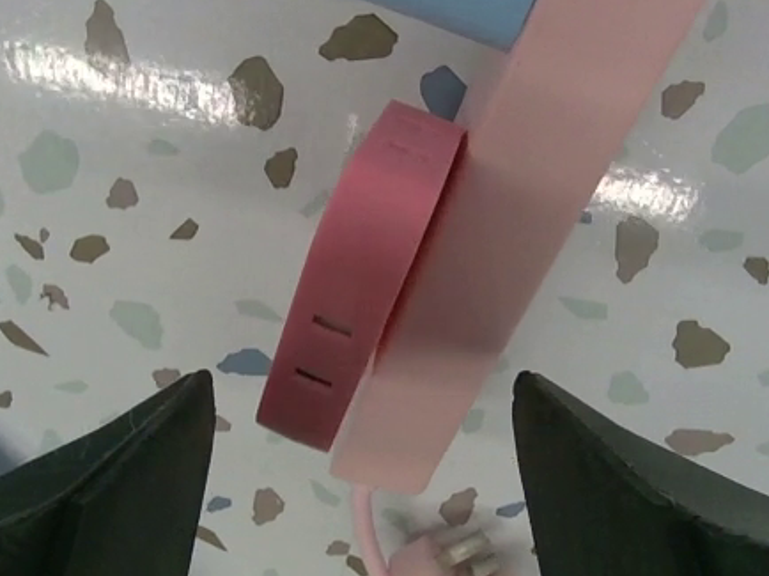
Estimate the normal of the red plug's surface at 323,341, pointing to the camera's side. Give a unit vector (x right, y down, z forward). [-0.08, 0.48, -0.87]
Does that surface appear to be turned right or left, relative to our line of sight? Left.
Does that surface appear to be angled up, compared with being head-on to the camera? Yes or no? No.
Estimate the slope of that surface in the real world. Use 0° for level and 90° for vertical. 1°.
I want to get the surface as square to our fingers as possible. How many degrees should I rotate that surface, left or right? Turn it 6° right.
